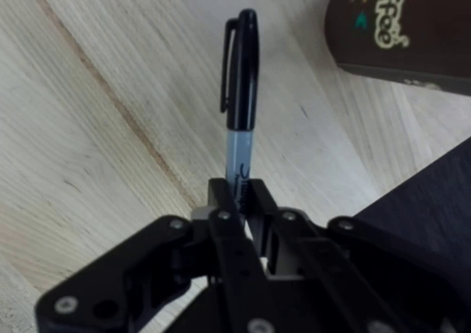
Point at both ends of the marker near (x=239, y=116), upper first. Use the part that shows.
(x=241, y=9) and (x=237, y=215)
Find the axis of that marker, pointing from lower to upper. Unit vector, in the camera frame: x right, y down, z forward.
[0.02, -0.94, -0.33]
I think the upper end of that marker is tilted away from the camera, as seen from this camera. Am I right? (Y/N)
N
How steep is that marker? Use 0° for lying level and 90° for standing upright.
4 deg.
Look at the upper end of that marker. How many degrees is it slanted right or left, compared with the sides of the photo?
1 deg right.
